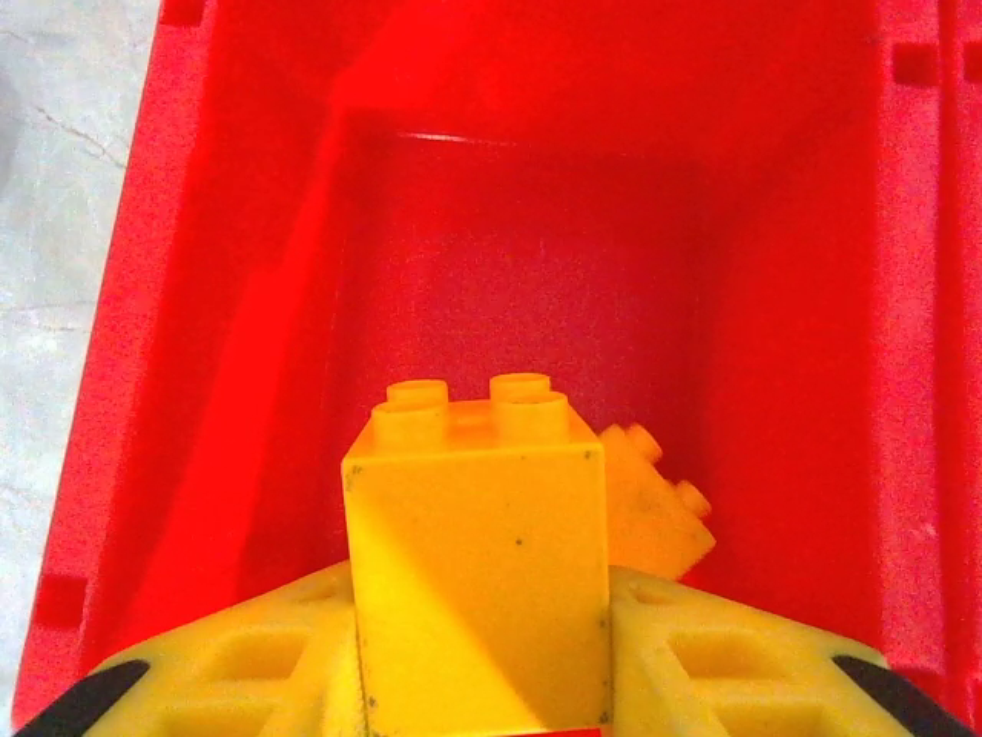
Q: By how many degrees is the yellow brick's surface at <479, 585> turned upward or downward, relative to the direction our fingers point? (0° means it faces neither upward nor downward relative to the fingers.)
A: 20° up
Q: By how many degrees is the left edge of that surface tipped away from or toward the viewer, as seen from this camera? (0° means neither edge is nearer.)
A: 3° toward
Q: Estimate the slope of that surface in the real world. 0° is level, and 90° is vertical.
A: 16°
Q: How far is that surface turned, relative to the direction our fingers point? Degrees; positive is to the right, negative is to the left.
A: 3
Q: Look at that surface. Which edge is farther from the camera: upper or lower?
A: Lower
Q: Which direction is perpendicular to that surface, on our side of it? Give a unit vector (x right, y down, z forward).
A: x=0.06, y=0.10, z=-0.99
